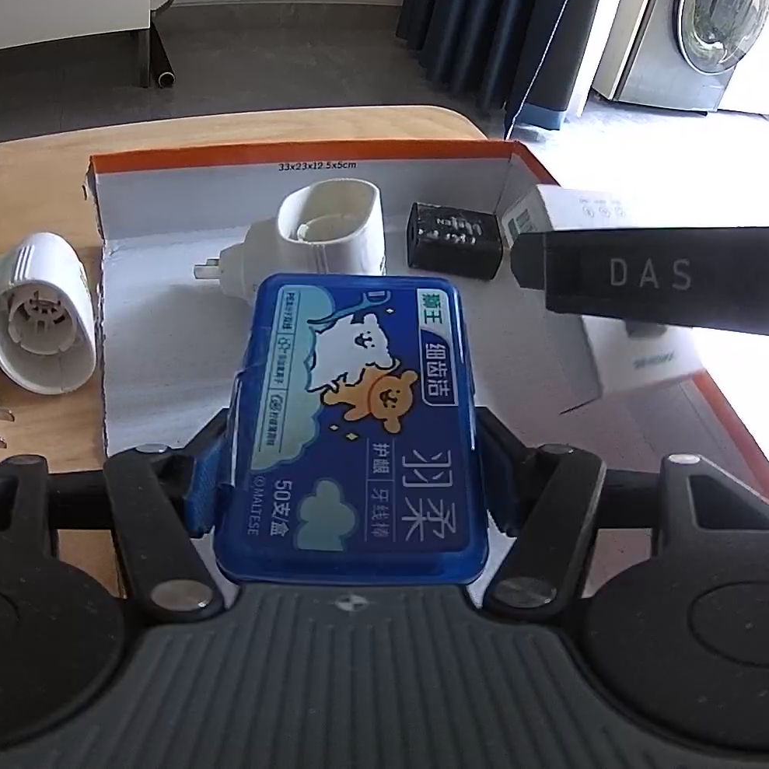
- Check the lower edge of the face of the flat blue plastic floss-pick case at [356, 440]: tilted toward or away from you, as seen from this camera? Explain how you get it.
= Normal (right, down, forward): x=0.01, y=-0.56, z=-0.83
Result: toward
